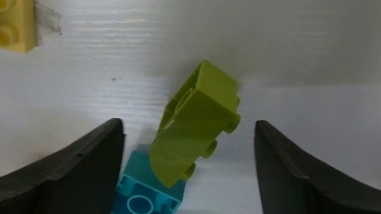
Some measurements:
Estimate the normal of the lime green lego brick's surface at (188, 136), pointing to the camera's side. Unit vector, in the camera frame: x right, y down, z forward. [-0.17, 0.49, -0.86]
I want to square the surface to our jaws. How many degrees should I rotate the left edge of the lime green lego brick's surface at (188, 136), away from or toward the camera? Turn it 7° toward the camera
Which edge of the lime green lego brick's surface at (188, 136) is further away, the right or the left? The left edge
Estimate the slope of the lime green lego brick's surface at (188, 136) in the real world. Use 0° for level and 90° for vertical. 3°
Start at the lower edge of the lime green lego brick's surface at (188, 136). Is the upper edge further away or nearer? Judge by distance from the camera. Nearer
